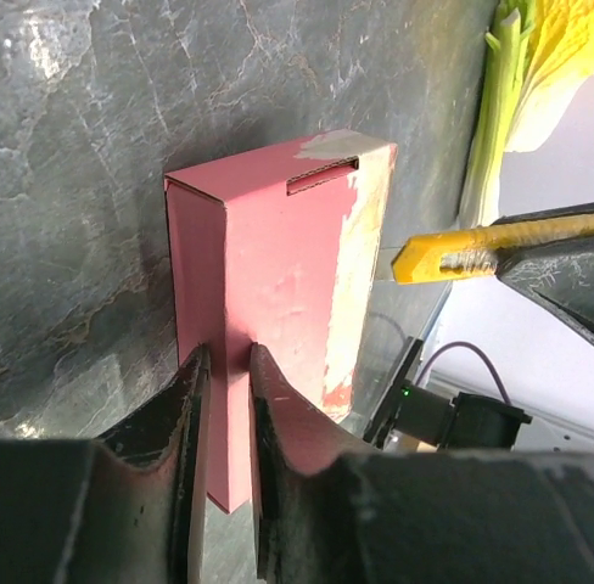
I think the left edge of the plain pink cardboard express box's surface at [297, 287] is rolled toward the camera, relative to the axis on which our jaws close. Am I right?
Yes
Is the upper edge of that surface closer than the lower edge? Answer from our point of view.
Yes
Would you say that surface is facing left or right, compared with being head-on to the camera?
Right
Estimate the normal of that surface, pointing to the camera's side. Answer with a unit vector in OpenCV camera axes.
x=0.76, y=0.37, z=-0.53
